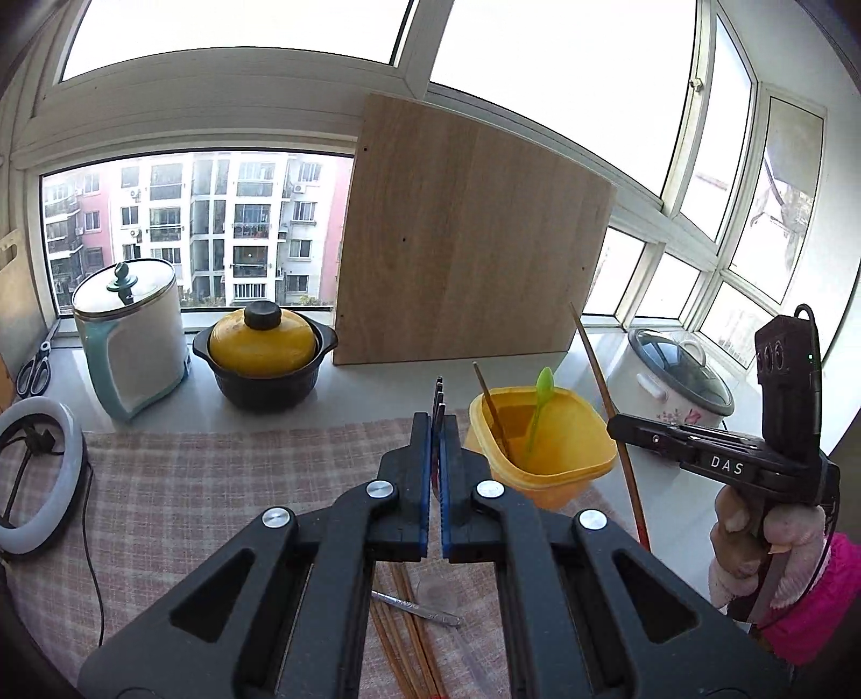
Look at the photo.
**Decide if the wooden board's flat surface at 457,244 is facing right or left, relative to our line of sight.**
Right

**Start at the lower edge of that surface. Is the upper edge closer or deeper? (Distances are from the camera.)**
Closer

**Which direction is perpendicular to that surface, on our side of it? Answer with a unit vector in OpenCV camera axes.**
x=0.41, y=0.47, z=-0.78

